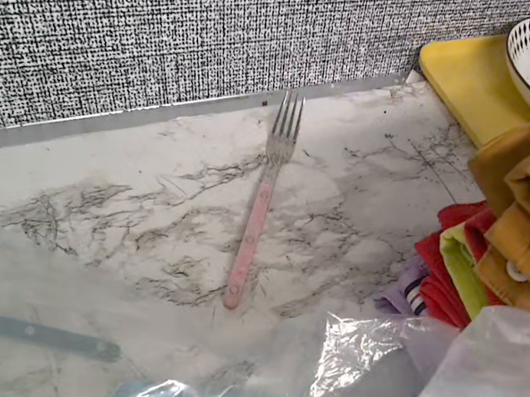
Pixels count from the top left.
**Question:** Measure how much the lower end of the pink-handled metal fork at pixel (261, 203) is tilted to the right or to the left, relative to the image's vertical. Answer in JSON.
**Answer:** {"direction": "left", "degrees": 17}

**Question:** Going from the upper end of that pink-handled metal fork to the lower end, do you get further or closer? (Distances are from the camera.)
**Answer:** closer

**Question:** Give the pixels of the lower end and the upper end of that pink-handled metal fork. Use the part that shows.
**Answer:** (229, 308) and (295, 93)

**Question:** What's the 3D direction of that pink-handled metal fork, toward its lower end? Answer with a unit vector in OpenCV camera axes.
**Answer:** x=-0.24, y=0.71, z=-0.66

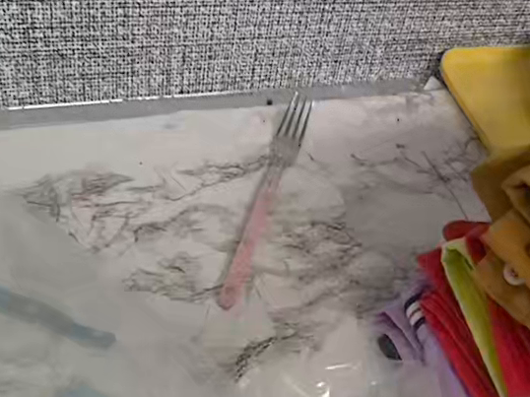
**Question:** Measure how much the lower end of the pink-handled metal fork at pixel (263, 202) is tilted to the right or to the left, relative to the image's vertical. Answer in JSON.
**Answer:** {"direction": "left", "degrees": 21}

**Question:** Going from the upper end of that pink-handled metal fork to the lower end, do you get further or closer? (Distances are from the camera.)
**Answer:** closer

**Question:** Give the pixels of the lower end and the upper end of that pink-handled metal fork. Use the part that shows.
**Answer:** (223, 308) and (304, 93)

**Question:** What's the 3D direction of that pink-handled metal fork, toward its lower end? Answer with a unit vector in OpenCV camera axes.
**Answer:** x=-0.27, y=0.68, z=-0.68

